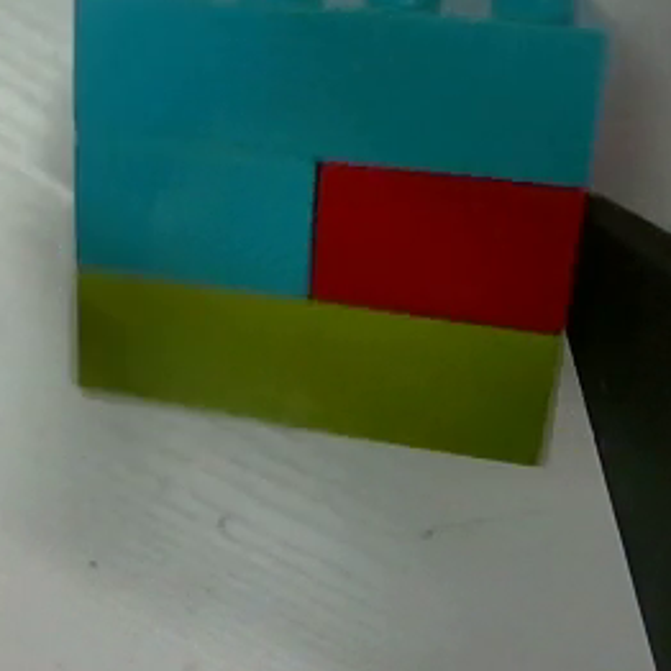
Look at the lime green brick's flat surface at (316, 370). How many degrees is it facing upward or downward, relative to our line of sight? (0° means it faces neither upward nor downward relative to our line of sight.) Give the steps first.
Normal (right, down, forward): x=-0.13, y=0.50, z=-0.86
Result: Down by 32 degrees.
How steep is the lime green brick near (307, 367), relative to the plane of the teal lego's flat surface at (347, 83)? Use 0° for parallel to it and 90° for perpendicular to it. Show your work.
Ends: right (554, 412); left (69, 322)
Axis, left to right (right, down, forward): x=0.98, y=0.16, z=-0.06
Other normal: x=-0.14, y=0.46, z=-0.88
Result: 1 degree.
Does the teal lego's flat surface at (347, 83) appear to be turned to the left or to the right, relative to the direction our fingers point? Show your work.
Normal (right, down, forward): x=-0.14, y=0.46, z=-0.88
Fingers: x=-0.03, y=-0.89, z=0.45
Result: Left.
